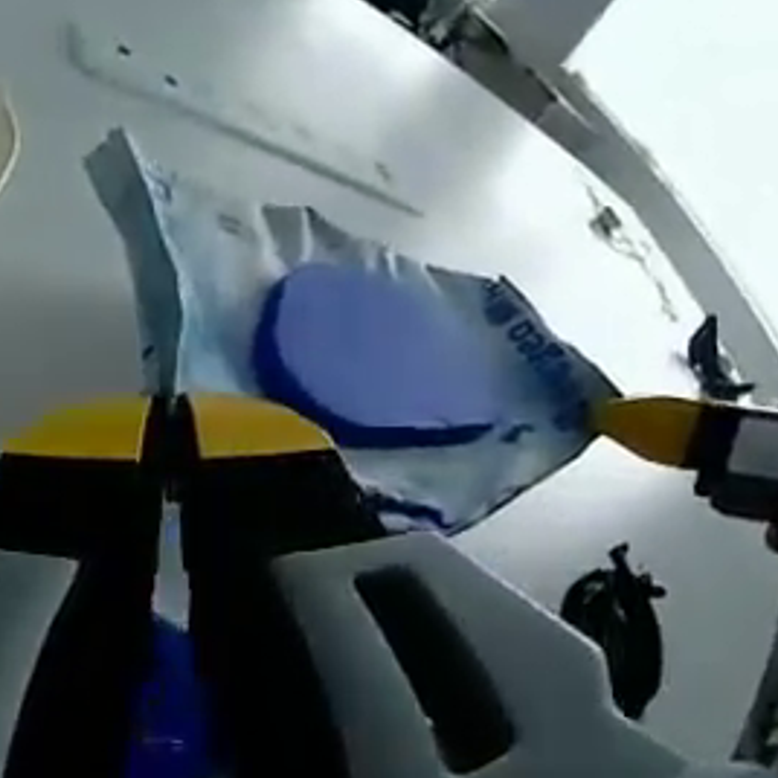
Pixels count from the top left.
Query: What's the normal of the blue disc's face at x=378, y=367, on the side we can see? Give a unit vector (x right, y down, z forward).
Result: x=0.67, y=-0.49, z=-0.56
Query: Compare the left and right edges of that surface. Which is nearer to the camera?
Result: left
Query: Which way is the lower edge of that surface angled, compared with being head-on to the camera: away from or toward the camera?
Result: toward
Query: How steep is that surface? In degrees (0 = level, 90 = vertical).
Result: 3°
